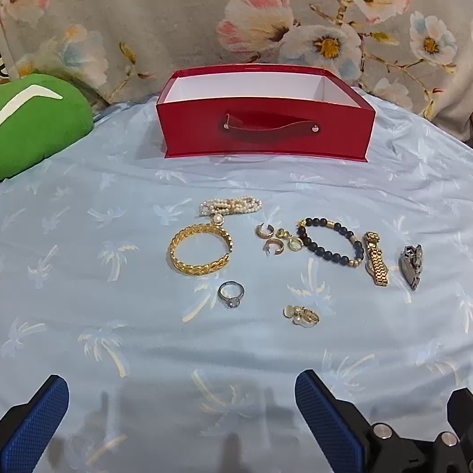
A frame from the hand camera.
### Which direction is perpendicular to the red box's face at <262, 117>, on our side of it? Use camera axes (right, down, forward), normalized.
x=0.01, y=0.73, z=-0.68

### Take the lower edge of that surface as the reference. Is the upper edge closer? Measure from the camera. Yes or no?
Yes.

